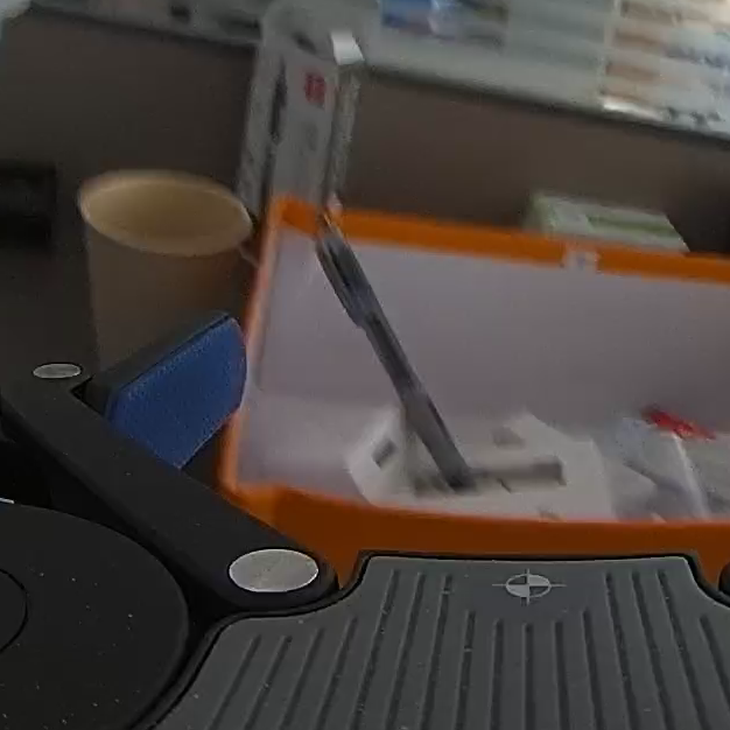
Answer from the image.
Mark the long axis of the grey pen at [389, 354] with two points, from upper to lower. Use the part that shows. [316, 215] and [467, 490]
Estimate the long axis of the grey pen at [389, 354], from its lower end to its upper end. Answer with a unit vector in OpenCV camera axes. x=-0.44, y=-0.85, z=0.29
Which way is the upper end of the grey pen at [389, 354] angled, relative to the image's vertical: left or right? left
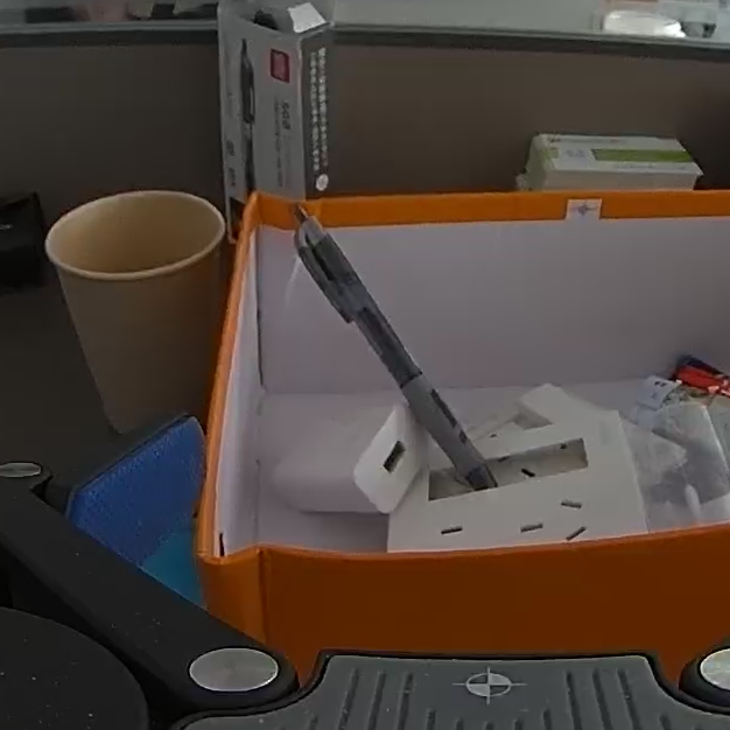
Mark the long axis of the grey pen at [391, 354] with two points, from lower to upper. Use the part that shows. [489, 490] and [296, 215]
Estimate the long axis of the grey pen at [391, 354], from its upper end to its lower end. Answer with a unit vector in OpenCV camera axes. x=0.54, y=0.80, z=-0.27
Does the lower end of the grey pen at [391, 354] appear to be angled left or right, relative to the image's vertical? right
